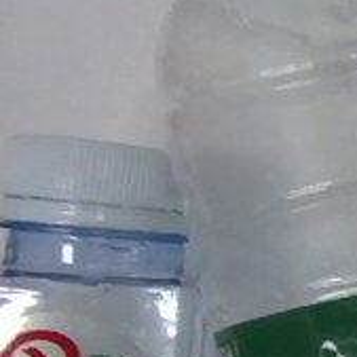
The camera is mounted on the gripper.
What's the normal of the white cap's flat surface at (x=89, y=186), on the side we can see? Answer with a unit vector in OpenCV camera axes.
[-0.40, -0.42, -0.81]
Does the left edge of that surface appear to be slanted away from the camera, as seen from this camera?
yes
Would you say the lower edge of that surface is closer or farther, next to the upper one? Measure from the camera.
closer
